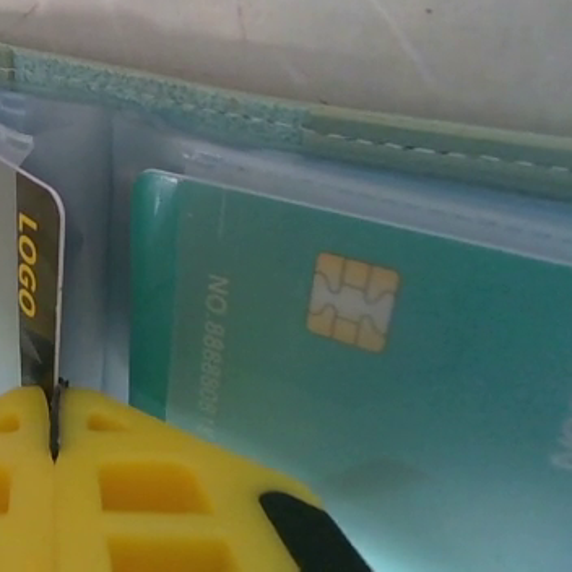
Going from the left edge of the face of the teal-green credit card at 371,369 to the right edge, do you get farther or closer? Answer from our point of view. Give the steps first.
Normal (right, down, forward): x=-0.28, y=0.48, z=-0.83
Result: Closer.
